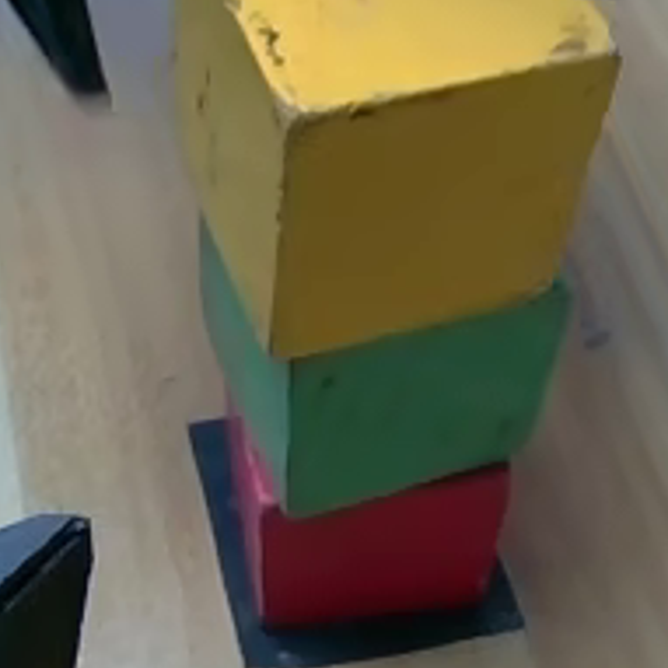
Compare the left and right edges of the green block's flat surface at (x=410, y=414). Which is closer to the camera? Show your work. Normal (right, down, forward): x=0.34, y=0.73, z=-0.60
Result: the left edge
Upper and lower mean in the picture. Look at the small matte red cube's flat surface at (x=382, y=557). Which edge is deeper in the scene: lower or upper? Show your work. Normal (right, down, forward): x=0.16, y=0.75, z=-0.64
Result: the lower edge
